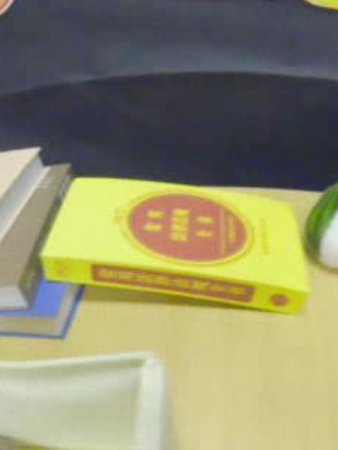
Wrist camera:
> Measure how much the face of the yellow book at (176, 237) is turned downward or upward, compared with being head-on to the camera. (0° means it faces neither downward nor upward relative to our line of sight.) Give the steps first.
Normal (right, down, forward): (0.07, -0.78, -0.63)
Result: Up by 49°
